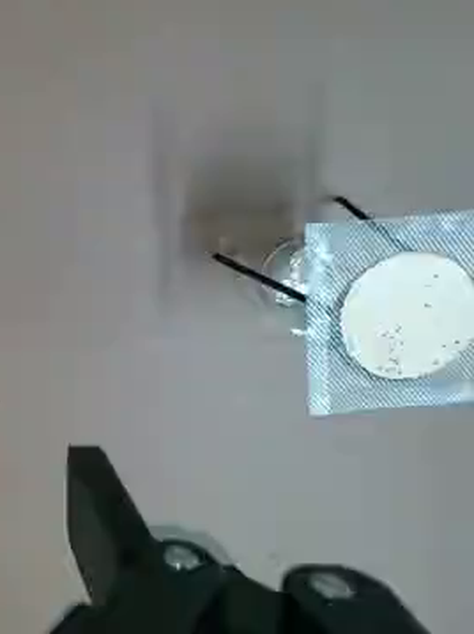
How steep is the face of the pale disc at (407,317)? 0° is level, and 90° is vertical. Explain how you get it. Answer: Normal (right, down, forward): [0.41, 0.33, -0.85]
Up: [0.37, 0.32, -0.87]
Result: 2°
